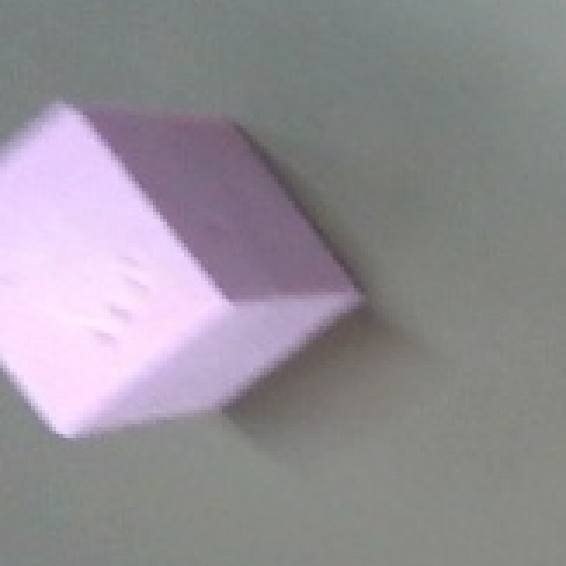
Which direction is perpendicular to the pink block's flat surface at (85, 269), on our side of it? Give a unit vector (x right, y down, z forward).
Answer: [-0.55, 0.05, -0.84]
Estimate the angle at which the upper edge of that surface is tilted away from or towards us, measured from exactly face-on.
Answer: towards us by 4 degrees
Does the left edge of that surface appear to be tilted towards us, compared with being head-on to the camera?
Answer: nope
